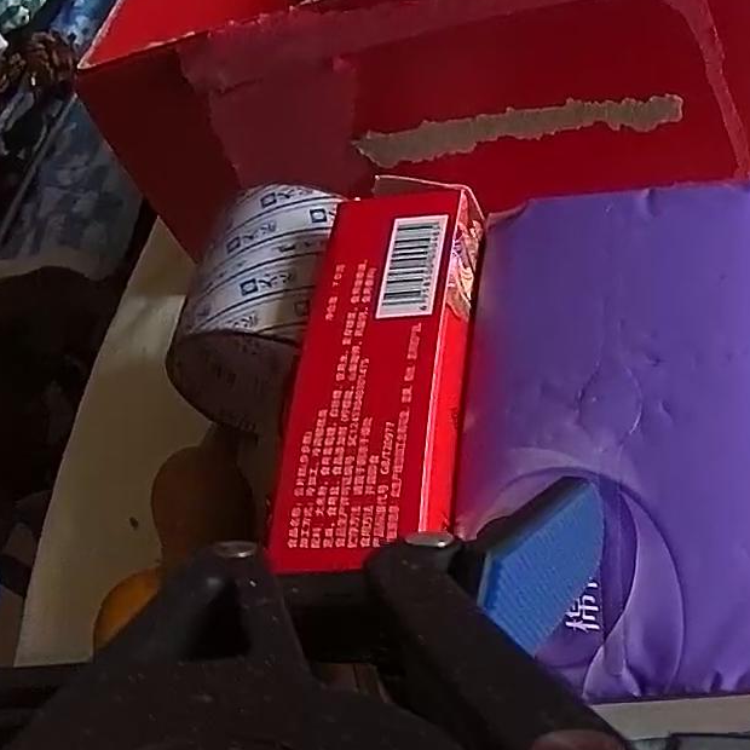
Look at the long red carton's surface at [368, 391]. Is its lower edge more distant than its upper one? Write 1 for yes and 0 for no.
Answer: 0
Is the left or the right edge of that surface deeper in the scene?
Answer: The left edge.
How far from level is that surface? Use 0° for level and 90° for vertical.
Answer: 4°.
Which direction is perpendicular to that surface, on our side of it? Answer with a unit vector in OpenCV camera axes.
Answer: [-0.38, -0.52, -0.76]
